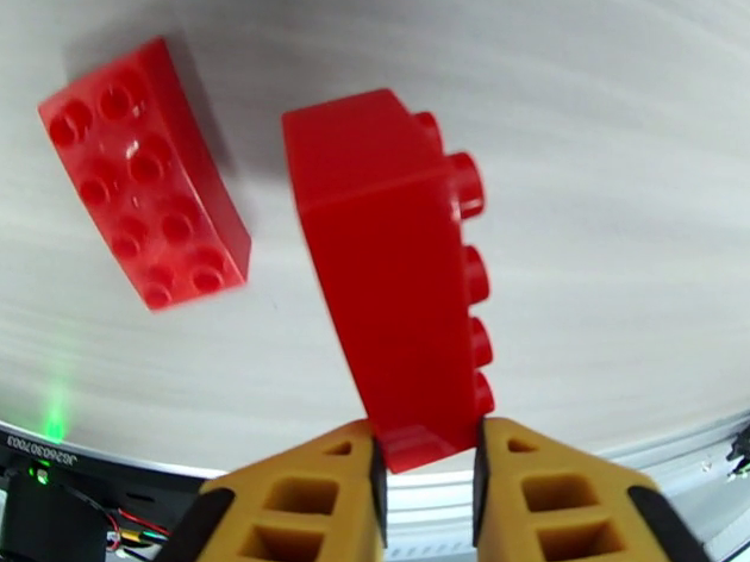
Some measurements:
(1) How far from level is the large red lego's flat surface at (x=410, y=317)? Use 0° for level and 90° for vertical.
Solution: 3 degrees
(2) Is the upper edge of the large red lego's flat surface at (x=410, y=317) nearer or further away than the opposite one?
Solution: Nearer
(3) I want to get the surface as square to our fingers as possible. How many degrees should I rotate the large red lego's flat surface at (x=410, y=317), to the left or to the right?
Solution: Turn it 11 degrees left
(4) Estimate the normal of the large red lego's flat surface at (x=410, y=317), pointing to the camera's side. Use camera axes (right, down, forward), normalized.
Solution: (0.13, 0.57, -0.81)
